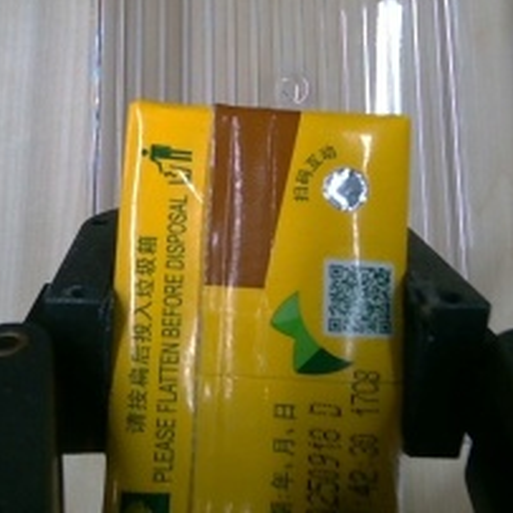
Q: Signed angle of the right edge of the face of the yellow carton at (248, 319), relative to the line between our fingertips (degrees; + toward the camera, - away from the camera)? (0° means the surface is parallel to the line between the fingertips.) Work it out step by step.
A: Normal (right, down, forward): x=0.12, y=0.02, z=-0.99
Line between the fingertips: x=0.99, y=0.00, z=0.13
Result: 1
